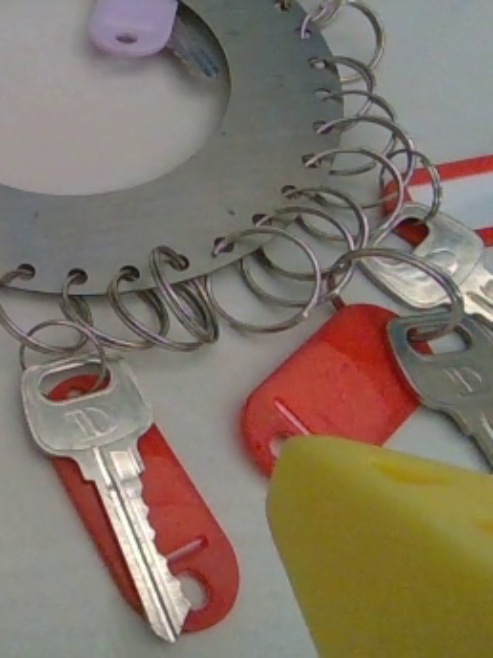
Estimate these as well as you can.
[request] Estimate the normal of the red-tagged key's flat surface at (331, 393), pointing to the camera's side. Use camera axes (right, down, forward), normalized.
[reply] (0.37, -0.40, -0.84)
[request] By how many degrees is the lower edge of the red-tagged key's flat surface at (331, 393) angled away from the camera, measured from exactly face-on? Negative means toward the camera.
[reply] -22
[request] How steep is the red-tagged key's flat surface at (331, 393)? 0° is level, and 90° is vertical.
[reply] 5 degrees
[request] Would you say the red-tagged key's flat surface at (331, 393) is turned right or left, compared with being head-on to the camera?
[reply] right
